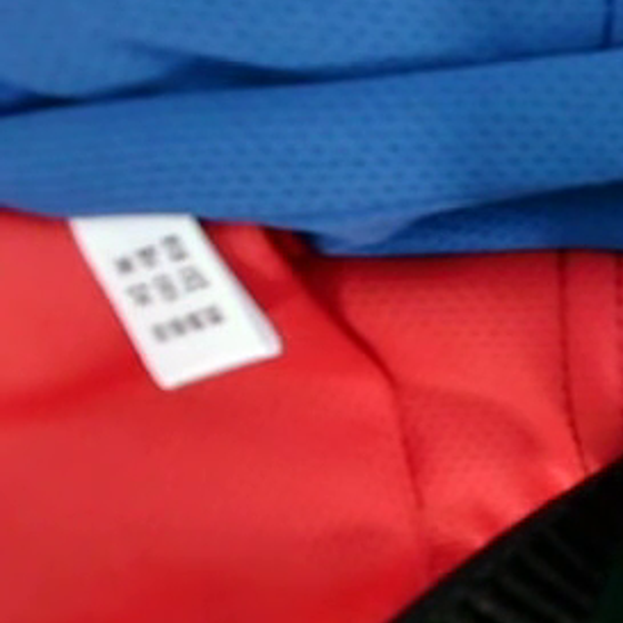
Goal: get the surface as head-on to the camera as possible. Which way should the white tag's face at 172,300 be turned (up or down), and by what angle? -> turn it up by 18°
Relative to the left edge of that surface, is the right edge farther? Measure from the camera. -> no
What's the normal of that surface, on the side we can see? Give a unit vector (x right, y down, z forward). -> [-0.42, 0.28, -0.87]
